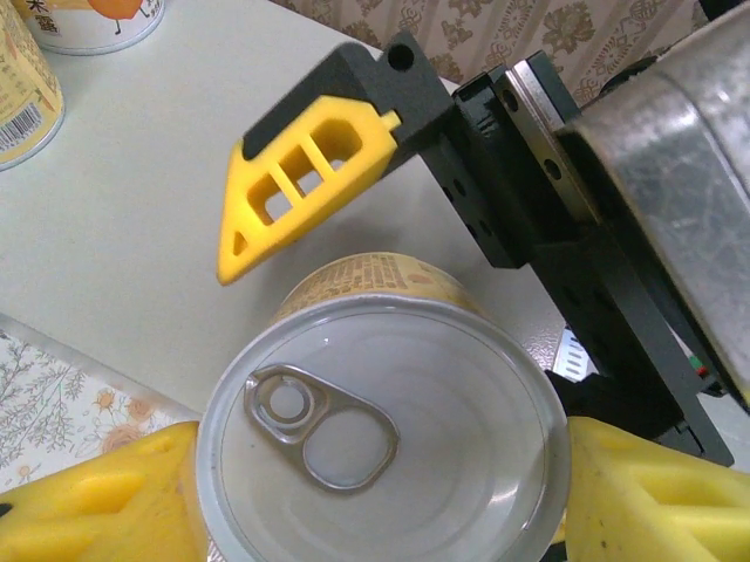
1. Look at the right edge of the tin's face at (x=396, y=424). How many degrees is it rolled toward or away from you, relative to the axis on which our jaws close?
Away by 1°.
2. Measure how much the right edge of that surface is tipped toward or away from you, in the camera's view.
Away by 3°.
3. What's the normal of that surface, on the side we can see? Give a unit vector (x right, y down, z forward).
x=0.00, y=0.05, z=-1.00
